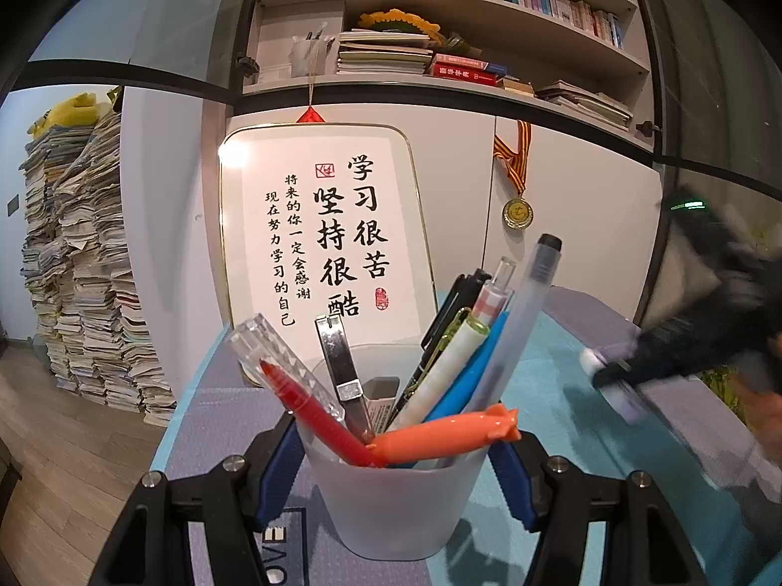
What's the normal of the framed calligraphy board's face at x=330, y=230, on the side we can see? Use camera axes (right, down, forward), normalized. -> x=0.39, y=-0.07, z=-0.92
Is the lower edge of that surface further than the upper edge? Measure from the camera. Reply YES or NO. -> NO
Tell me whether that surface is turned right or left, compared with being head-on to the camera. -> Right
